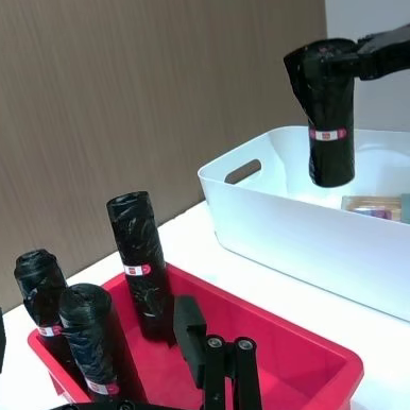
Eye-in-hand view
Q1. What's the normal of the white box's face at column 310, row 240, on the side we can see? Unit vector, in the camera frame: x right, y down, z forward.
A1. x=-0.70, y=0.51, z=-0.51

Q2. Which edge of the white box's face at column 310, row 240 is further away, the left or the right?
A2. Left

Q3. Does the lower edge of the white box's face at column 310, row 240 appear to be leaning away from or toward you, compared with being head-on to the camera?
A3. Away

